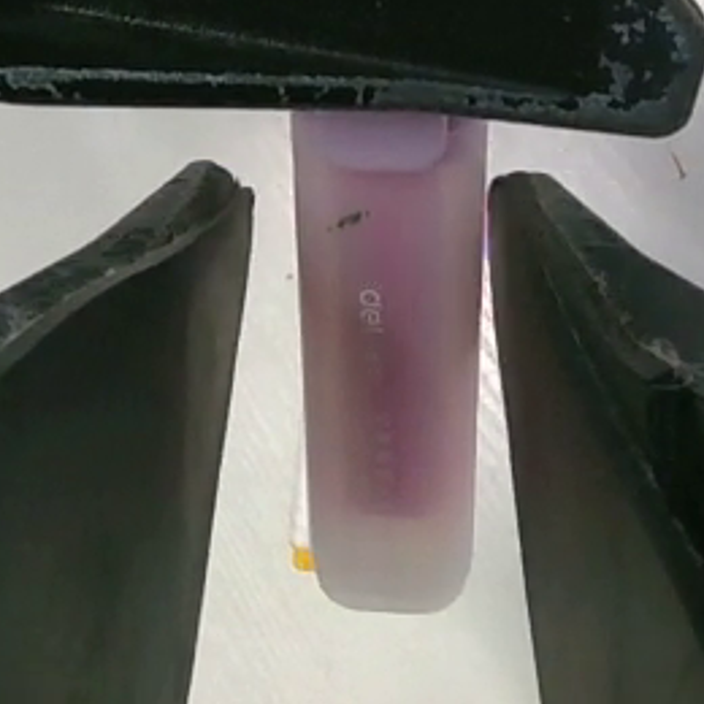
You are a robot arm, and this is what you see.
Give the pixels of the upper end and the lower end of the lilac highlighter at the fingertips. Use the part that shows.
384,114 and 394,610
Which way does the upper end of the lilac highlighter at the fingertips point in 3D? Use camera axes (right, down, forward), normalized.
[-0.03, -0.87, -0.48]
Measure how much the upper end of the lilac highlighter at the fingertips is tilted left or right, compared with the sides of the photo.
1 degree left
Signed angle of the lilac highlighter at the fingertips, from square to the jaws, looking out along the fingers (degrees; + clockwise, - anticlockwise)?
-2
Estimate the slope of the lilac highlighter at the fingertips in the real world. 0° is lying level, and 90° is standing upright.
19 degrees
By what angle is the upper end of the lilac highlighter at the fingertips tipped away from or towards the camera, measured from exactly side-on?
30 degrees towards
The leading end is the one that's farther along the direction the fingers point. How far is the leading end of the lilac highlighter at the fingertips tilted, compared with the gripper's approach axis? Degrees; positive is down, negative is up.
-54
